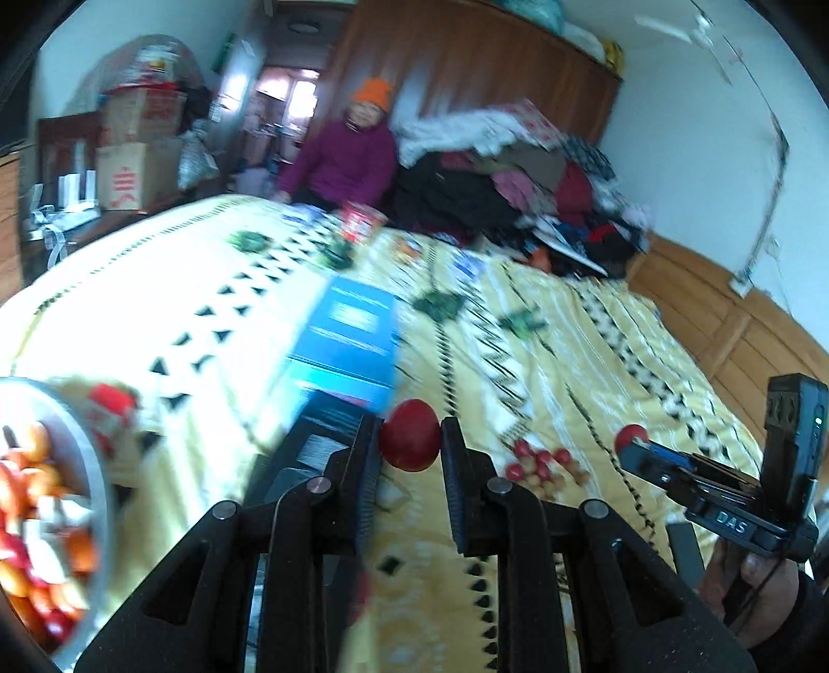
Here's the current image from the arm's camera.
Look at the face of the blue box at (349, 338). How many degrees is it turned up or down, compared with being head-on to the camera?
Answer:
56 degrees up
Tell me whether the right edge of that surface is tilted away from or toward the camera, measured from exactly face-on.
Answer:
Away from the camera
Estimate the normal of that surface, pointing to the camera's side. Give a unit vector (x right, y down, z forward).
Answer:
x=0.37, y=-0.81, z=-0.47
